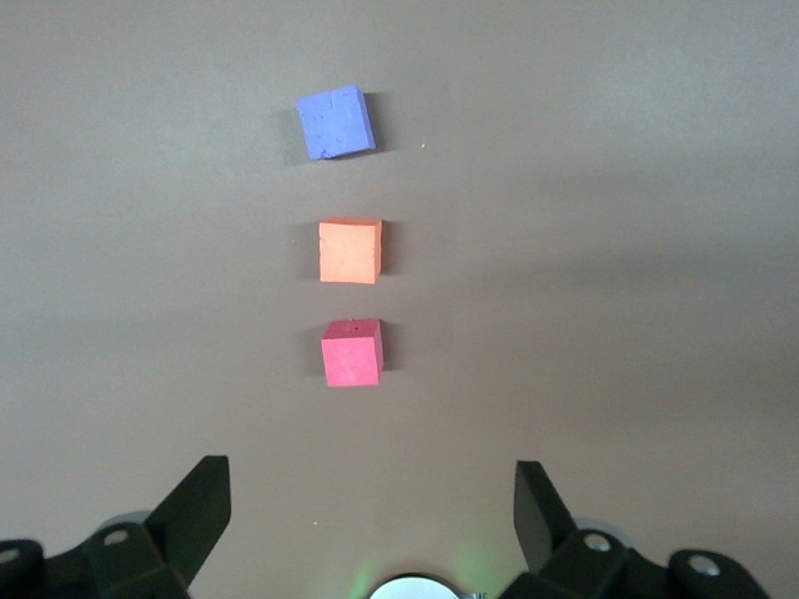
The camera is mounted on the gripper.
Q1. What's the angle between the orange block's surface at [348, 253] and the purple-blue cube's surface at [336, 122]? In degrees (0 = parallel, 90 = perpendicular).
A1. 1°.

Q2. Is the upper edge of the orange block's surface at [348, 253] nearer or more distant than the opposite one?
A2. Nearer.

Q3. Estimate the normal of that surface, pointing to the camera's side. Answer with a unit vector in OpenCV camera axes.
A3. x=-0.04, y=0.31, z=-0.95

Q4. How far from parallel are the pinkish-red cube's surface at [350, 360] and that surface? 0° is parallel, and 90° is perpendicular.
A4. 3°.

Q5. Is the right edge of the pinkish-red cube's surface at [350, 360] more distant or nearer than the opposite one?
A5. Nearer.

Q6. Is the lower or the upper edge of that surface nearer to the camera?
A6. The upper edge.

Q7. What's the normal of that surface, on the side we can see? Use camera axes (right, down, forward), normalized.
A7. x=-0.08, y=0.28, z=-0.96

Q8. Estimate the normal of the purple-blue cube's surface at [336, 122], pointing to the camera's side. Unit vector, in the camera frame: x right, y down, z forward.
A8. x=-0.05, y=0.29, z=-0.96

